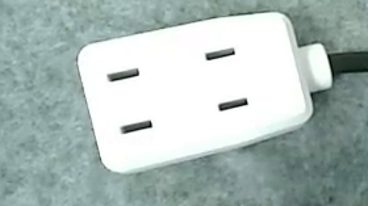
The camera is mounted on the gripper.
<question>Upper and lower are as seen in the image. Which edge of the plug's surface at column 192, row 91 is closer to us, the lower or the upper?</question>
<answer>lower</answer>
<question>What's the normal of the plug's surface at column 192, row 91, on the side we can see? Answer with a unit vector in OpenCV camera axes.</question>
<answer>[-0.11, -0.14, -0.98]</answer>
